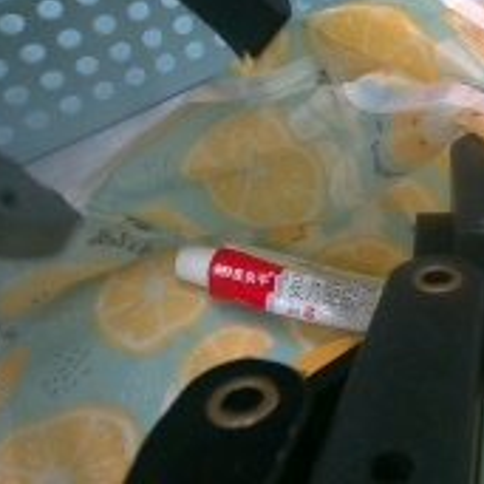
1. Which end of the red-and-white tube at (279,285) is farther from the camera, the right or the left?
left
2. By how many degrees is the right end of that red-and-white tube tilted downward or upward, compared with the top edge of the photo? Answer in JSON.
{"direction": "down", "degrees": 14}
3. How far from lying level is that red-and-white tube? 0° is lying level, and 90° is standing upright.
5 degrees
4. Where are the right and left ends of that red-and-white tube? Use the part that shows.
(377,310) and (174,259)
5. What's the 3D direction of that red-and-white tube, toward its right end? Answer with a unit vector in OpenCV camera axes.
[0.80, 0.21, -0.56]
